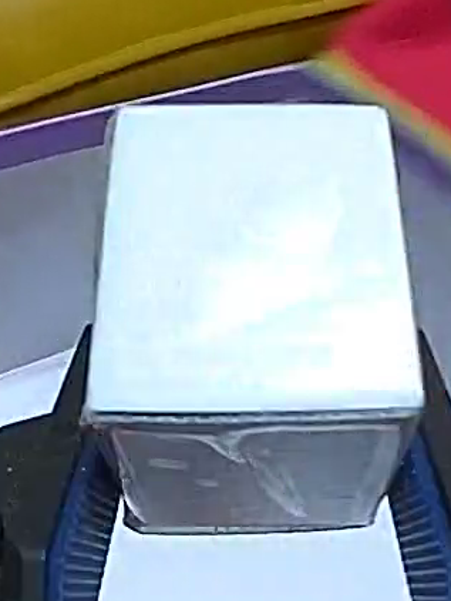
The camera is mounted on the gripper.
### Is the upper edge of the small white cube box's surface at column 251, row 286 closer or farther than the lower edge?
Farther

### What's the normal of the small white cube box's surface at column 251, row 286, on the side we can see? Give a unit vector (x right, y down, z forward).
x=-0.02, y=-0.40, z=-0.92

